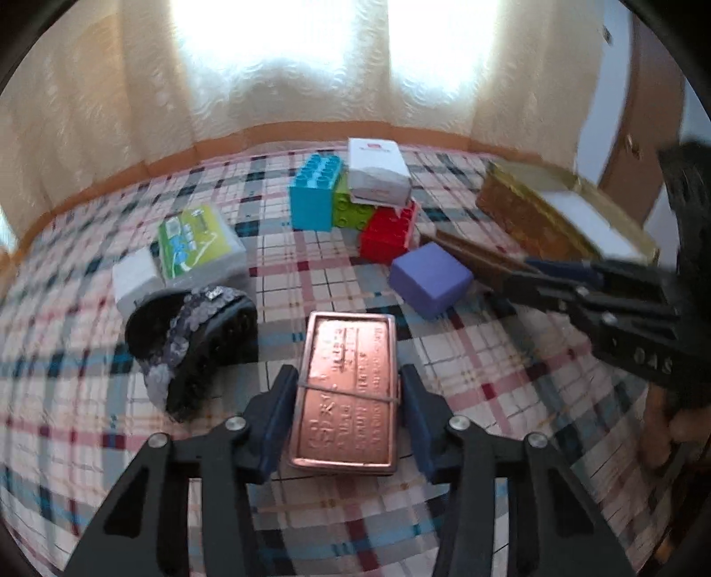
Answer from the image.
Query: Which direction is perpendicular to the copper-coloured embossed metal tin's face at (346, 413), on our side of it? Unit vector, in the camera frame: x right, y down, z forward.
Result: [0.00, -0.64, -0.77]
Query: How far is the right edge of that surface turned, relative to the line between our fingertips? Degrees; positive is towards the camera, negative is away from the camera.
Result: 2
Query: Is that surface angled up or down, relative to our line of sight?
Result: Up.
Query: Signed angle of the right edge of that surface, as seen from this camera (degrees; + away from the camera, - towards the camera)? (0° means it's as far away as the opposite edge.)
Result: -1
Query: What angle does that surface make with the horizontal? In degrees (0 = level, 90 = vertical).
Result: 5°.
